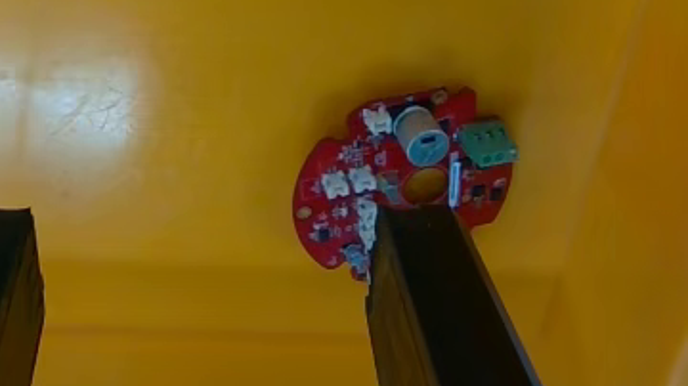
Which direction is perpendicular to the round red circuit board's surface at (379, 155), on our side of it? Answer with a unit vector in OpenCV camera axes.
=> x=0.30, y=0.66, z=-0.69
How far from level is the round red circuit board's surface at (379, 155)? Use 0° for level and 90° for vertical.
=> 9 degrees
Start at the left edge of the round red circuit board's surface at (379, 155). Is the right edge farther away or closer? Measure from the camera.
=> farther away
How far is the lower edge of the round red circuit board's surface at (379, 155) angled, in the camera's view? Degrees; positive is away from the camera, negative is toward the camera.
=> 41
